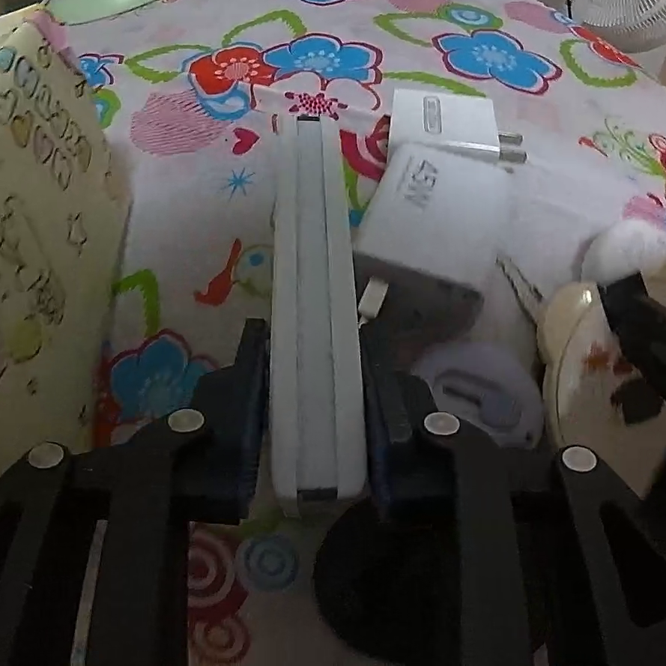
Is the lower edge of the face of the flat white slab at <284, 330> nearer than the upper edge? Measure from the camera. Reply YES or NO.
YES
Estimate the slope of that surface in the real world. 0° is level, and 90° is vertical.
3 deg
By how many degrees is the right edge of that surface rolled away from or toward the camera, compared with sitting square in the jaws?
toward by 2 deg
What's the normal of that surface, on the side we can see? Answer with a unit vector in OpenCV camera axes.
(0.03, -0.47, -0.88)
